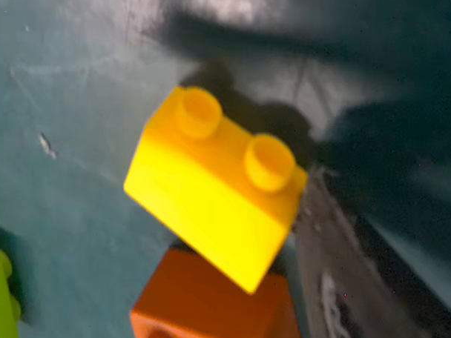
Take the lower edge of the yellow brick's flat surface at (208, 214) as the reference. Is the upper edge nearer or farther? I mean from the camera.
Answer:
Nearer
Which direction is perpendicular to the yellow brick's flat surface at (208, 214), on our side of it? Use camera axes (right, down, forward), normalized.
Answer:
[-0.28, 0.56, -0.78]
